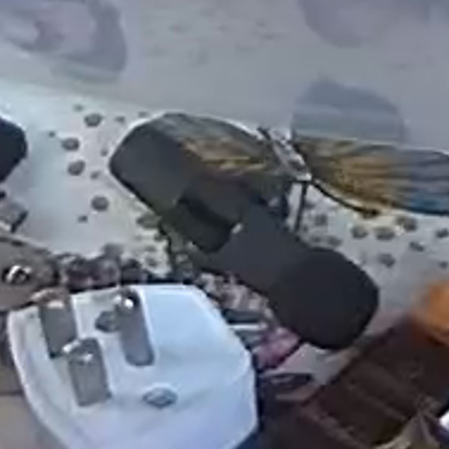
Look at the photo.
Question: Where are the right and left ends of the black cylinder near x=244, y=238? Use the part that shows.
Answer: x=369, y=330 and x=123, y=141

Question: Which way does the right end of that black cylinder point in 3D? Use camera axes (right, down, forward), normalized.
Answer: (0.72, 0.60, -0.35)

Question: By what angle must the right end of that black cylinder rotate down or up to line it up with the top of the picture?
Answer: turn it up by 37°

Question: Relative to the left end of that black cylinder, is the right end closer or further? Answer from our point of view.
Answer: closer

